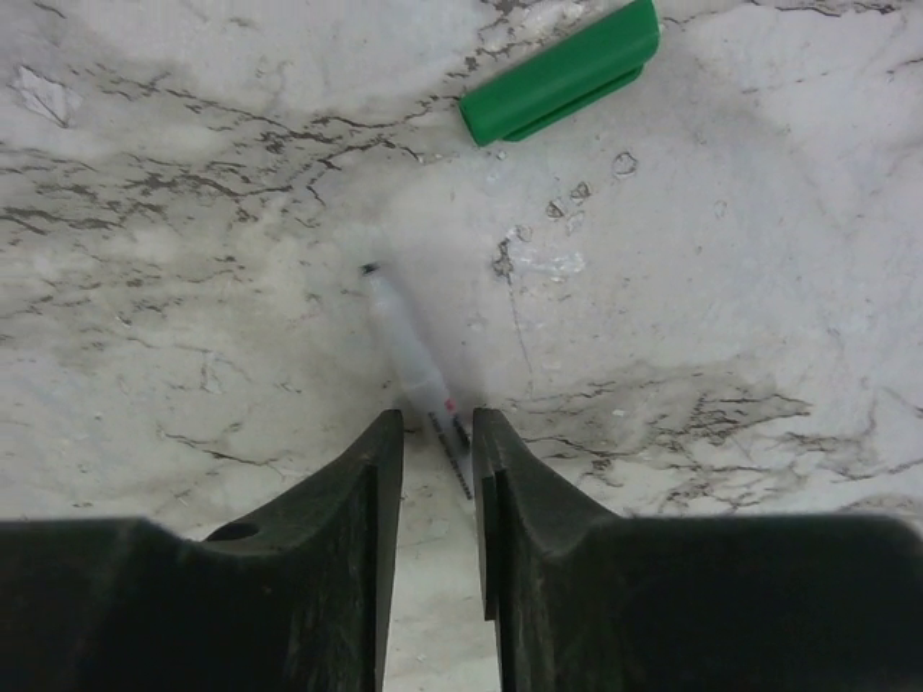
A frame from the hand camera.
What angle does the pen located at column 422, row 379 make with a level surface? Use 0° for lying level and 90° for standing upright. 0°
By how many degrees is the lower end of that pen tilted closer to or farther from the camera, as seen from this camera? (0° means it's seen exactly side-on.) 29° farther from the camera
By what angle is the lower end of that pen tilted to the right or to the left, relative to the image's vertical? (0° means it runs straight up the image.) 26° to the right
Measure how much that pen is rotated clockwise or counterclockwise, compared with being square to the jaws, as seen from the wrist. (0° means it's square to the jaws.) 23° counterclockwise
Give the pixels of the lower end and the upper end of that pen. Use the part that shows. column 479, row 494 and column 365, row 265
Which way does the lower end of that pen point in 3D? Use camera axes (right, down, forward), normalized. [0.36, 0.82, 0.44]
